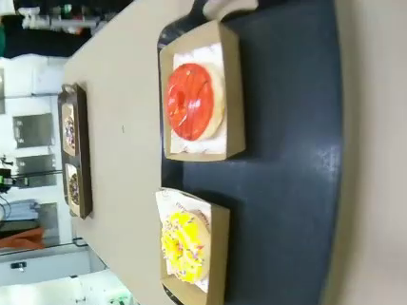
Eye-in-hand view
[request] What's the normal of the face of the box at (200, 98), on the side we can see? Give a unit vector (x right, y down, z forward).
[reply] x=-0.79, y=0.03, z=-0.61
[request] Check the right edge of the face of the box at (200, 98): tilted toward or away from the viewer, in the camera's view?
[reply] Toward.
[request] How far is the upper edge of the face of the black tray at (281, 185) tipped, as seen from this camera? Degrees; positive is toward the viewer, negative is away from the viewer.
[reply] 4
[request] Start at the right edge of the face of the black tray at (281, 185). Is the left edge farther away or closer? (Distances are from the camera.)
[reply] Farther away.
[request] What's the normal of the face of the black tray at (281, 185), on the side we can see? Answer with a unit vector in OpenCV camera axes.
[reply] x=-0.82, y=0.02, z=-0.57
